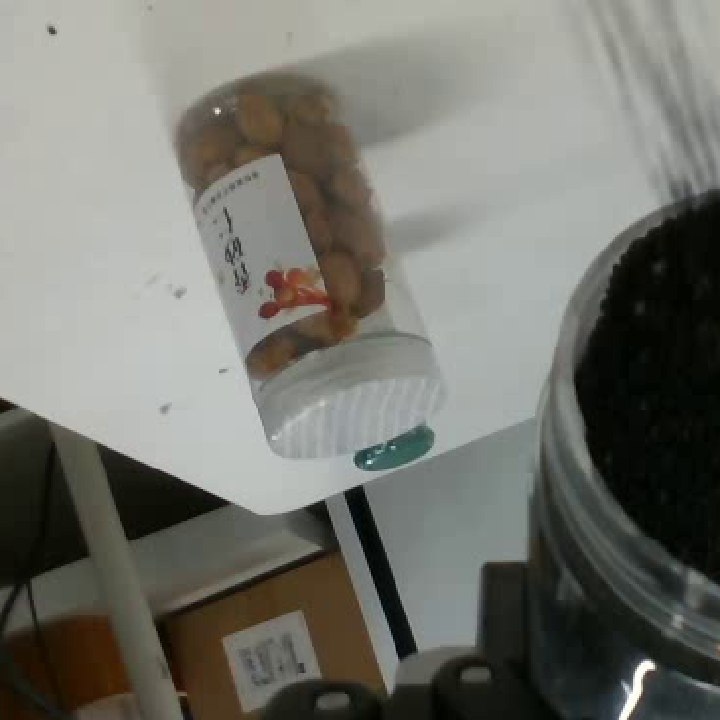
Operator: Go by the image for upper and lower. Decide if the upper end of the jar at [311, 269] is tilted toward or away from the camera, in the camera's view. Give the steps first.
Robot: Ends: upper [252, 77]; lower [365, 447]
Axis, lower to upper (right, down, forward): (-0.27, -0.90, 0.35)
Result: Away
